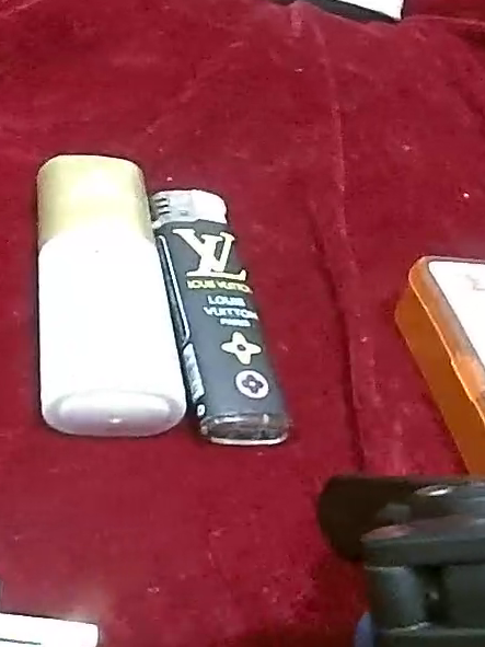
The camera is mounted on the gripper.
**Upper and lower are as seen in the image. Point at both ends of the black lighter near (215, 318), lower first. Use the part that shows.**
(248, 451) and (180, 185)

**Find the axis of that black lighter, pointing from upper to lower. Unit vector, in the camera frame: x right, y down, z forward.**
[0.21, 0.75, -0.62]

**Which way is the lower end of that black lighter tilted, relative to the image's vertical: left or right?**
Right

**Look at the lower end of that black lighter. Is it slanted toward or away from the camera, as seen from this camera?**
Toward the camera

